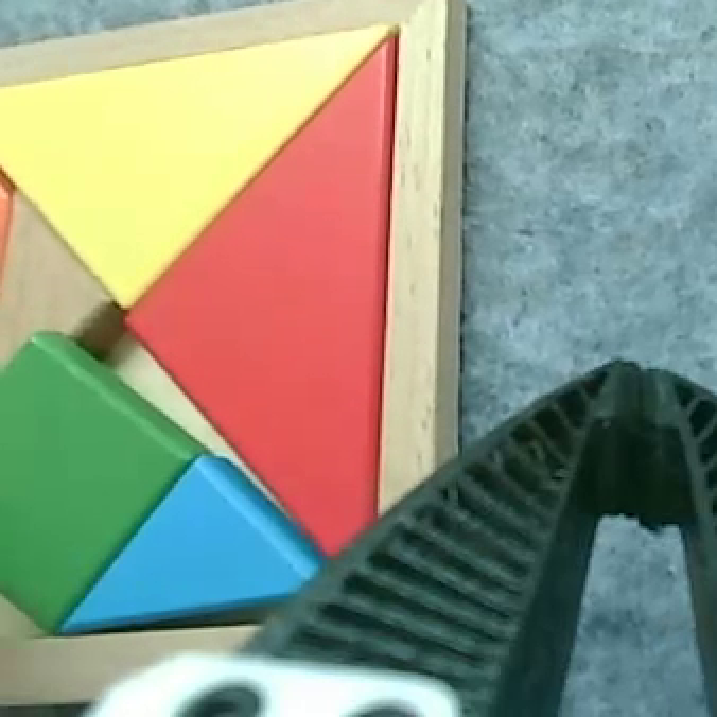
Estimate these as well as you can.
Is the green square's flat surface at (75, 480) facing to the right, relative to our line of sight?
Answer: No
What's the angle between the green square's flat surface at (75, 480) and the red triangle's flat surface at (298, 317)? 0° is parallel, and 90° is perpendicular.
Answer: 3 degrees
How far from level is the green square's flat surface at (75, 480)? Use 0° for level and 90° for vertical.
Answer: 3 degrees
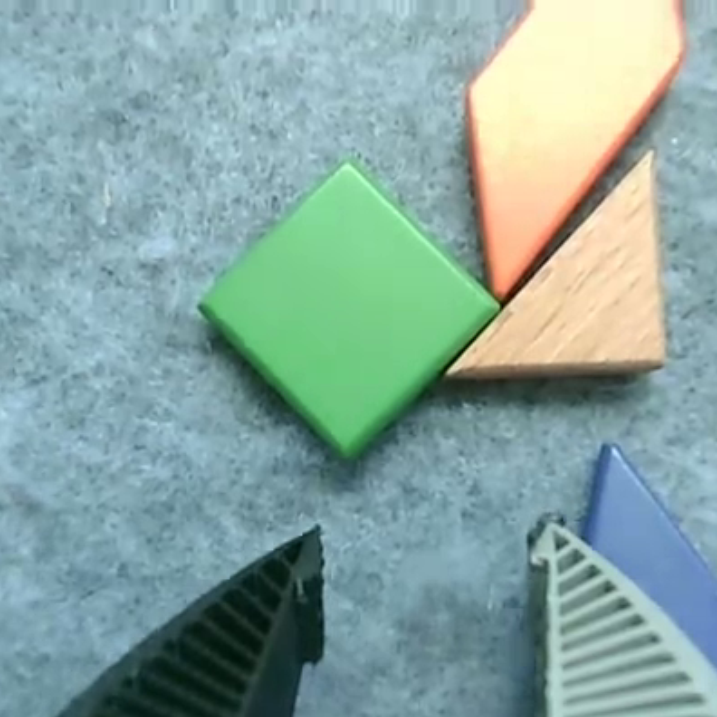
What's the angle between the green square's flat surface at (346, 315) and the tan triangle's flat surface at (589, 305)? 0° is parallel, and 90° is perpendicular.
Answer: 1 degree
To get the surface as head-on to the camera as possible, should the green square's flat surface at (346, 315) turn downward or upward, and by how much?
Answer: Turn it down by 14 degrees
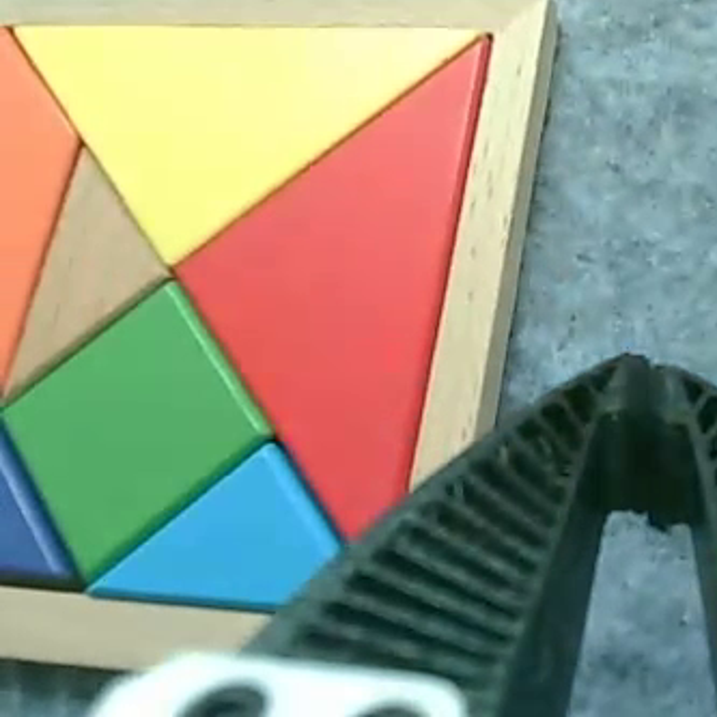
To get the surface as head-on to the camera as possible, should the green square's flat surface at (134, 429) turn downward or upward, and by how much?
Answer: Turn it down by 13 degrees
